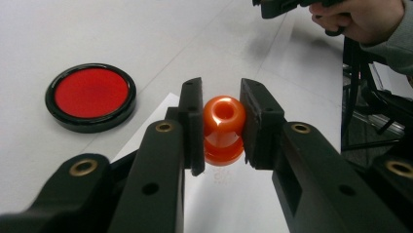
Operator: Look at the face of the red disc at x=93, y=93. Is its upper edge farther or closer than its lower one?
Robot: farther
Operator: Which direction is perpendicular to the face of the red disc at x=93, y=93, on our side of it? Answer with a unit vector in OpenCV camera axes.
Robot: [0.21, -0.59, -0.78]
